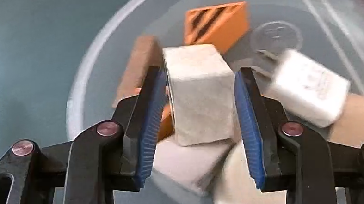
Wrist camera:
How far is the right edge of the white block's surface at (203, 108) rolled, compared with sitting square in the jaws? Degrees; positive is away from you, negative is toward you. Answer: 3
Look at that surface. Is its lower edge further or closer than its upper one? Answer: Further
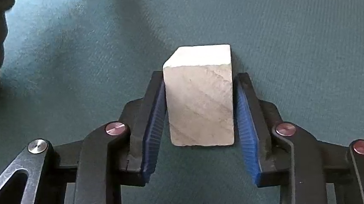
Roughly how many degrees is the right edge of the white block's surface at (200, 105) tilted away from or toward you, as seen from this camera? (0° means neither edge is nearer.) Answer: Toward by 4 degrees
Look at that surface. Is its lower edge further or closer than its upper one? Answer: Further
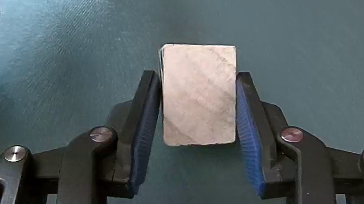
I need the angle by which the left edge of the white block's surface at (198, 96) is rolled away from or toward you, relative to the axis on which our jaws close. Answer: Toward by 2 degrees
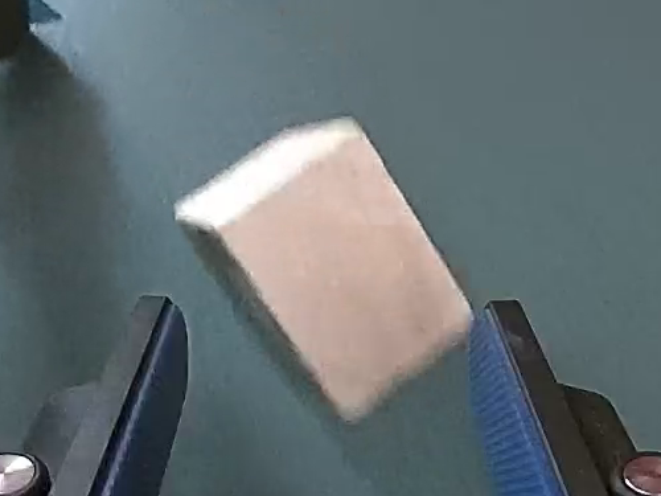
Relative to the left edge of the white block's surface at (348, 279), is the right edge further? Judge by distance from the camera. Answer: Yes
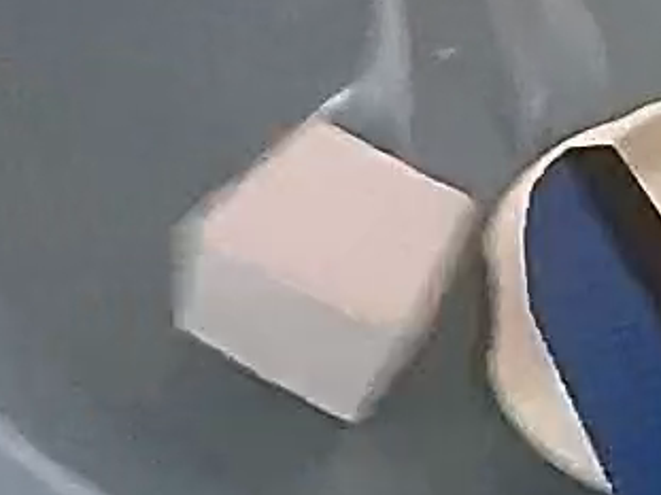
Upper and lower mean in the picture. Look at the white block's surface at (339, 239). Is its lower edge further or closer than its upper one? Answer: Closer
